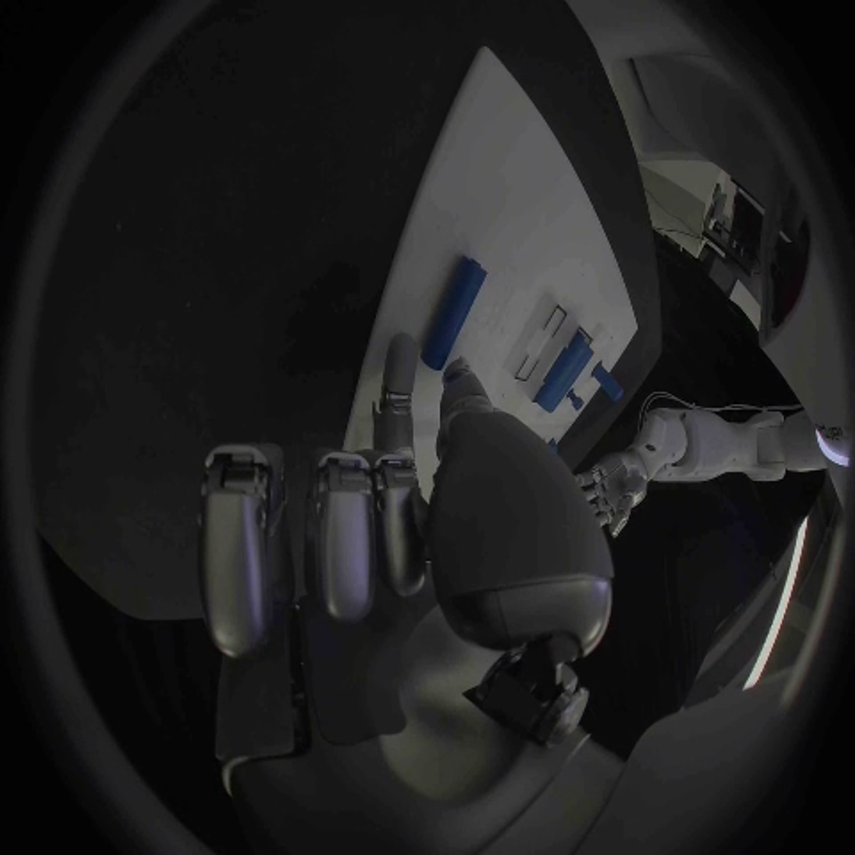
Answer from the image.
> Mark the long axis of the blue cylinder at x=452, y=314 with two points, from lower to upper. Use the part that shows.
x=429, y=366 and x=476, y=262
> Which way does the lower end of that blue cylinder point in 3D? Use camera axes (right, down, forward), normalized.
[-0.43, 0.70, 0.57]
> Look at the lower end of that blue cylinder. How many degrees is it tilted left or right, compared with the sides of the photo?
24° left.
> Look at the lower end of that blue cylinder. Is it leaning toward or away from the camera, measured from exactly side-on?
Away from the camera.
